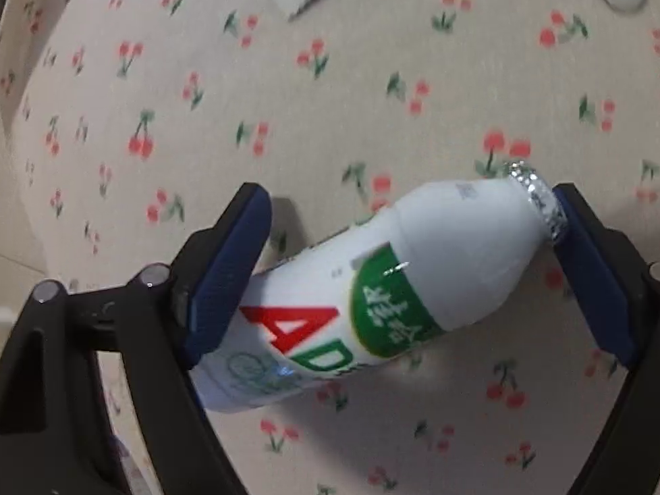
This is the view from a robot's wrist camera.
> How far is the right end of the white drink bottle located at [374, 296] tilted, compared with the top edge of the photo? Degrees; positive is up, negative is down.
29
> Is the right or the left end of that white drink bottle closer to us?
the right end
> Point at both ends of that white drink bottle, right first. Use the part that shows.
[547, 184] and [189, 381]
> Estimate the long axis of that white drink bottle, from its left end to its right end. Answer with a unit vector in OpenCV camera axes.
[0.82, -0.50, -0.27]
